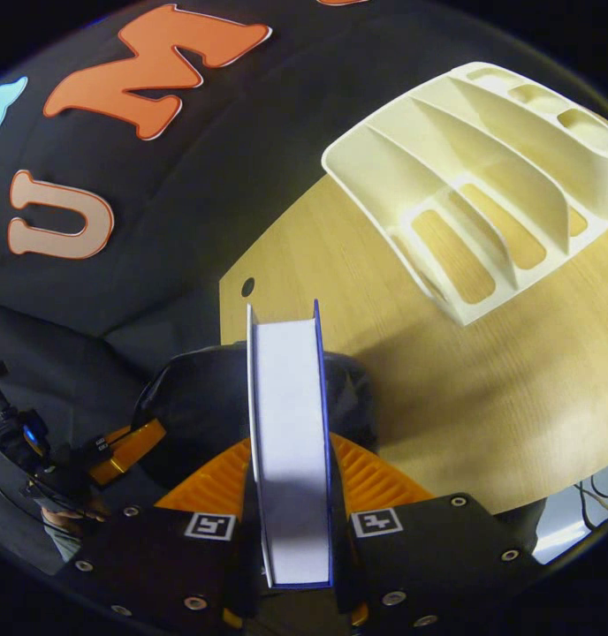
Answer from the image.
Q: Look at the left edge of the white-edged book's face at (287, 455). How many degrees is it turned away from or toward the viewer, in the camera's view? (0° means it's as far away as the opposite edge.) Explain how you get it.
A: Normal (right, down, forward): (-0.02, -0.41, -0.91)
Result: 4 deg away
